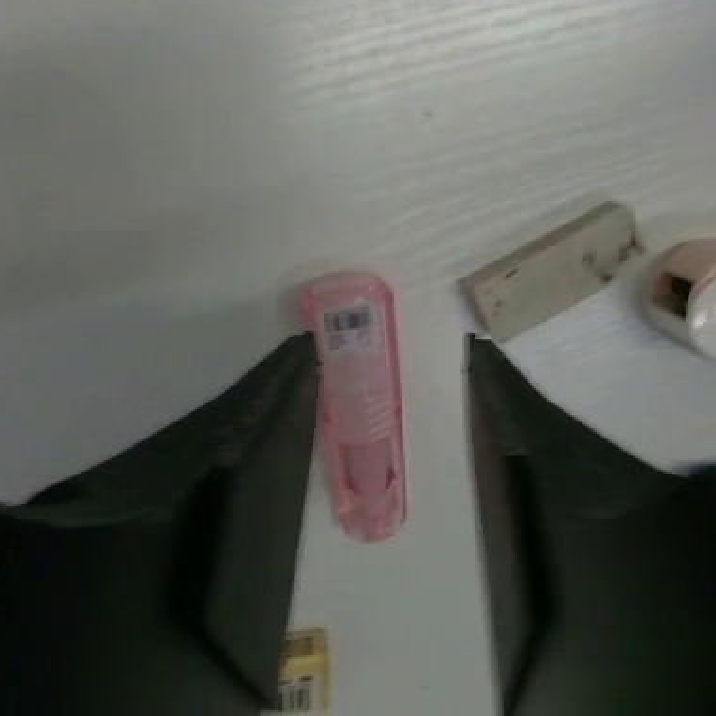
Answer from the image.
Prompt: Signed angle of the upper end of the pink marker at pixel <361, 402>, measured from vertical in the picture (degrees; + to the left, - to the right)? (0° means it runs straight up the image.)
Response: 6

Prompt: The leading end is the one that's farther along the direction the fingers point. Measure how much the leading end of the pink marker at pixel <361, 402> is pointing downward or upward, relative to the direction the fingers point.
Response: Upward by 54°.

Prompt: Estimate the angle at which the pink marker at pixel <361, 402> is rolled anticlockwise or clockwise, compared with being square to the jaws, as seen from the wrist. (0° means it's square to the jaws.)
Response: Anticlockwise by 4°.

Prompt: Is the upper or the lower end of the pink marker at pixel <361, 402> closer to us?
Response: The upper end.

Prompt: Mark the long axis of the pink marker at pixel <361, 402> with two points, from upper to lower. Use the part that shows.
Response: <348, 270> and <374, 541>

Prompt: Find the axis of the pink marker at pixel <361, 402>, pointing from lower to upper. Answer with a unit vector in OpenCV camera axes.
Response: [-0.09, -0.93, -0.36]

